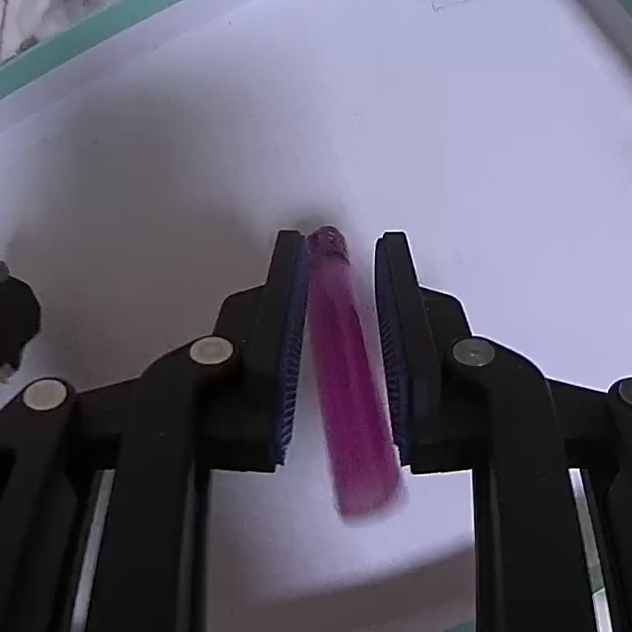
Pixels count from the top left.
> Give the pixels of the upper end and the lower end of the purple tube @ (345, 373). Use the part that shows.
(319, 227) and (373, 517)
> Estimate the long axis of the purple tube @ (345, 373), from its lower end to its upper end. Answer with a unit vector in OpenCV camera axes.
(-0.15, -0.95, 0.27)
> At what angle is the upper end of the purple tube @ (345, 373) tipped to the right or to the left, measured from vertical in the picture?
11 degrees to the left
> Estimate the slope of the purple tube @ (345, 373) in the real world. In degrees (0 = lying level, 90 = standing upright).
7 degrees
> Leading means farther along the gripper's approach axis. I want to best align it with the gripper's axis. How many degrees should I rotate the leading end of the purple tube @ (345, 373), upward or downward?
turn it 37 degrees downward
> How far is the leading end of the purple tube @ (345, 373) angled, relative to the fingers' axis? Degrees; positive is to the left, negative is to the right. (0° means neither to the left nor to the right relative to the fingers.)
12
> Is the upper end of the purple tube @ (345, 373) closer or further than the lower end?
further
